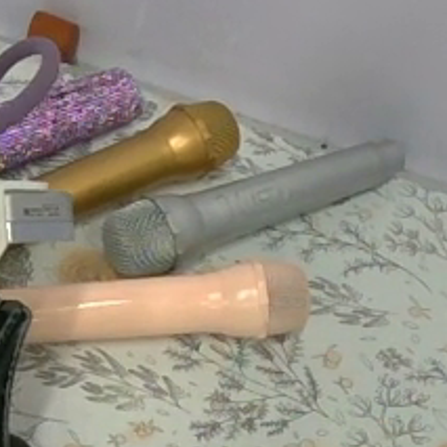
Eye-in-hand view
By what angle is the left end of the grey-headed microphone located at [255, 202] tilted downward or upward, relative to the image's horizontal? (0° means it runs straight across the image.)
18° downward.

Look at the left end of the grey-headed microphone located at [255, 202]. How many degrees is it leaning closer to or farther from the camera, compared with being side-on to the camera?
37° closer to the camera.

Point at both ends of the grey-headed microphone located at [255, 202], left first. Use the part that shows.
[105, 252] and [404, 153]

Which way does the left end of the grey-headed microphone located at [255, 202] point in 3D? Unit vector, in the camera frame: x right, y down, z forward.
x=-0.79, y=0.27, z=-0.56

